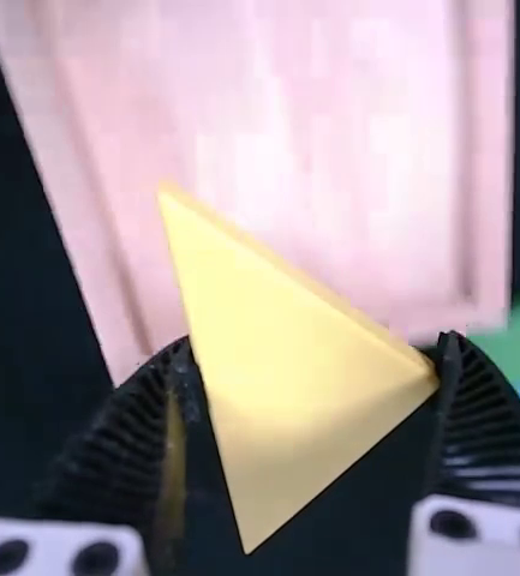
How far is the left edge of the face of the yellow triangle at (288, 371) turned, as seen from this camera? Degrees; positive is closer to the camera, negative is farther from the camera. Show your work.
Normal (right, down, forward): (-0.06, 0.33, -0.94)
Result: 0

